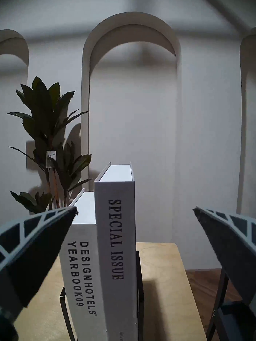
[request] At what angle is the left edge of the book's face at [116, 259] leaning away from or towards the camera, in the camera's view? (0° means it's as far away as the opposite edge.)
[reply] Away from the camera by 4°.
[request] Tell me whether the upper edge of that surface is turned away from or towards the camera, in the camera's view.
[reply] Towards the camera.
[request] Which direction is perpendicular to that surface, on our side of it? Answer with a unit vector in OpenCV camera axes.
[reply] (0.00, 0.16, -0.99)
